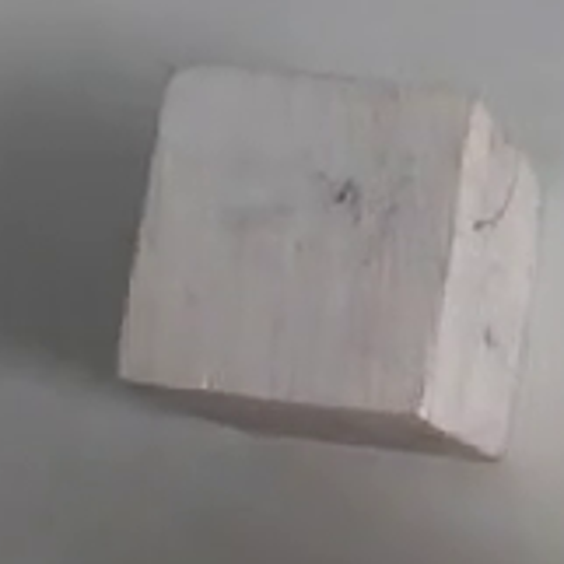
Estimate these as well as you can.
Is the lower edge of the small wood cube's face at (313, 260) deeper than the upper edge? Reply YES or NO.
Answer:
NO
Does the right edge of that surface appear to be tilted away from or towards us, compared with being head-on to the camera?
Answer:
Towards.
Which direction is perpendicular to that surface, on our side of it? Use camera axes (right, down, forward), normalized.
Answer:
(-0.36, -0.25, -0.90)
